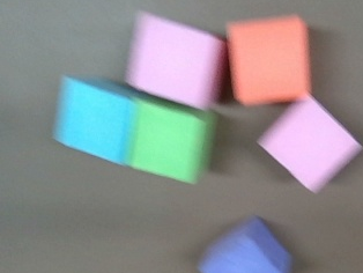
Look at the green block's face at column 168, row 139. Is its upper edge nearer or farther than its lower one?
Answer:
nearer
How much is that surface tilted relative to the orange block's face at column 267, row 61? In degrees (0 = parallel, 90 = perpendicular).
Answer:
1°
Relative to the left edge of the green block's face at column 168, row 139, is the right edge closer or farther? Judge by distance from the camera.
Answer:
closer
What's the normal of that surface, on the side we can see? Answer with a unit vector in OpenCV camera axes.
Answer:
x=-0.25, y=0.15, z=-0.96
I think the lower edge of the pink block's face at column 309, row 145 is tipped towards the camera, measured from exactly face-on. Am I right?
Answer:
no
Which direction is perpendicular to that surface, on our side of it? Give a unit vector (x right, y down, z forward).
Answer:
x=-0.27, y=0.14, z=-0.95
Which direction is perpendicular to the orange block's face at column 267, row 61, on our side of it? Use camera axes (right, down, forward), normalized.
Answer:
x=-0.27, y=0.16, z=-0.95
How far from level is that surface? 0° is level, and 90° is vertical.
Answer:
1°
